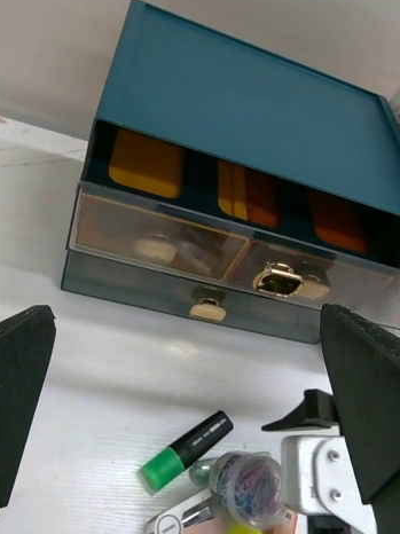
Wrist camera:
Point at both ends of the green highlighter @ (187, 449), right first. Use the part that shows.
(227, 418) and (145, 482)
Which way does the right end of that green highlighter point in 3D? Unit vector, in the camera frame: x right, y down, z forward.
(0.70, -0.30, 0.65)
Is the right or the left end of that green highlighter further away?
Right.
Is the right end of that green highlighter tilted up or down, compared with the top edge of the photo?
Up.
